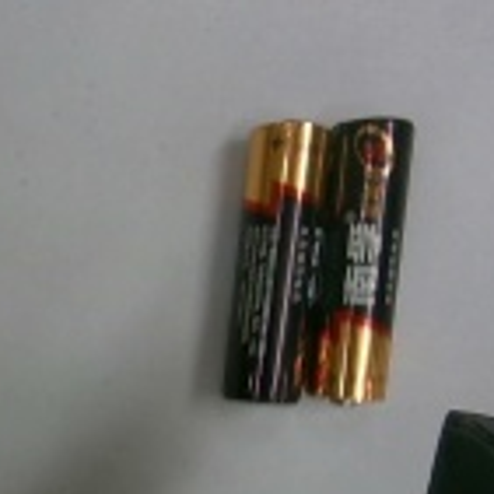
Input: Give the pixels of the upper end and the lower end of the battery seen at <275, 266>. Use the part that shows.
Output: <290, 120> and <260, 402>
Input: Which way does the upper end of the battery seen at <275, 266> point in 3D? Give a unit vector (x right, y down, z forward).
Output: (0.07, -0.99, 0.12)
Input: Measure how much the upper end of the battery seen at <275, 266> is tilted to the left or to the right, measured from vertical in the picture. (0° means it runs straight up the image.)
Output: 6° to the right
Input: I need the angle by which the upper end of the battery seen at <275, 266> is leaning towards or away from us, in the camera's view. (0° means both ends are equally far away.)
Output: 6° away from us
